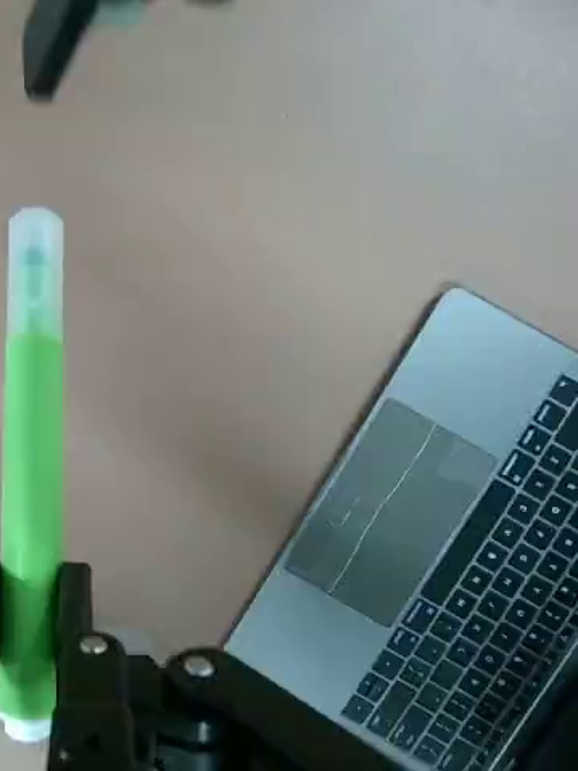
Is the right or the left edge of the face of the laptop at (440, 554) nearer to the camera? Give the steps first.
Normal (right, down, forward): (0.26, 0.06, -0.96)
Result: The left edge
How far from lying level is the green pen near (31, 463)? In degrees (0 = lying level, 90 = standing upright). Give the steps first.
Ends: upper (39, 208); lower (24, 741)
Axis, lower to upper (right, down, forward): (-0.01, -0.99, 0.11)
Up: (0.26, 0.06, -0.96)
Result: 9°
